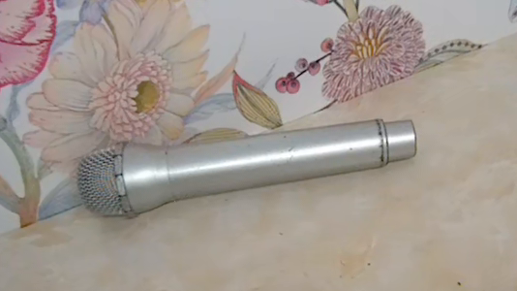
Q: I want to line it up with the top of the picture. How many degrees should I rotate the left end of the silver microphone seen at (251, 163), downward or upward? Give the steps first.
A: Ends: left (78, 190); right (416, 137)
Result: turn it 9 deg upward
